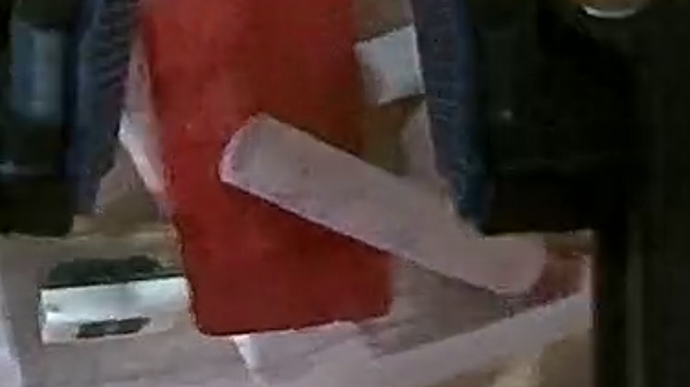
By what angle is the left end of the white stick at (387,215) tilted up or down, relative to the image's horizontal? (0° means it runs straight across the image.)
25° up

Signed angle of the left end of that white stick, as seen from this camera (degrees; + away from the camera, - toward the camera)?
-32

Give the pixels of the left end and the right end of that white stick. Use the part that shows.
(234,137) and (544,284)

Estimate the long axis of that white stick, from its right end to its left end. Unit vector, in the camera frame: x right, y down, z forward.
x=-0.77, y=-0.42, z=-0.48

